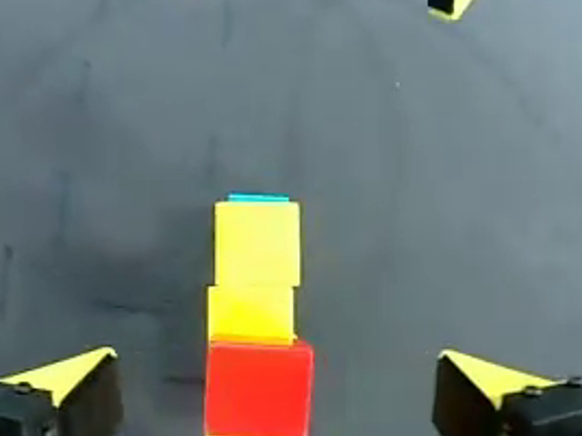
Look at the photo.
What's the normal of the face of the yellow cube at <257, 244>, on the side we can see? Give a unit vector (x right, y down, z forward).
[0.16, -0.15, -0.98]
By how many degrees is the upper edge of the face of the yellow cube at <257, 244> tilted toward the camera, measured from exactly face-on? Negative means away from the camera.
-5
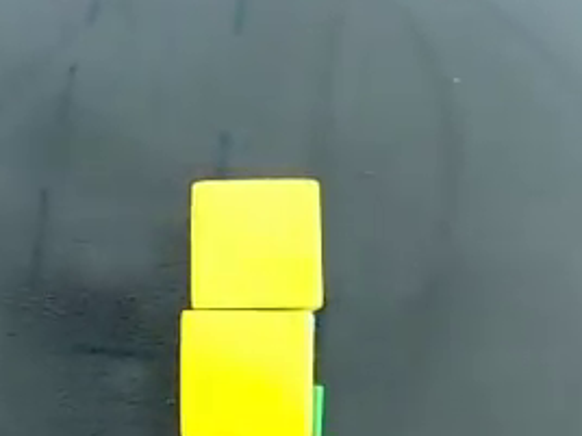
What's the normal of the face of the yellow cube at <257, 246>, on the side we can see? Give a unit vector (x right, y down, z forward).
[0.05, -0.25, -0.97]
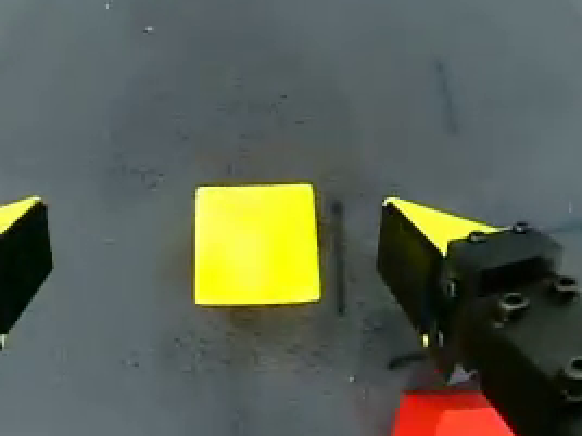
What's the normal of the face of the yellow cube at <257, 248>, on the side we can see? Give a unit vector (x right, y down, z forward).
[0.08, -0.25, -0.96]
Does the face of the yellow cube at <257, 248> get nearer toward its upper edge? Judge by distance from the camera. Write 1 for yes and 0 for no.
0
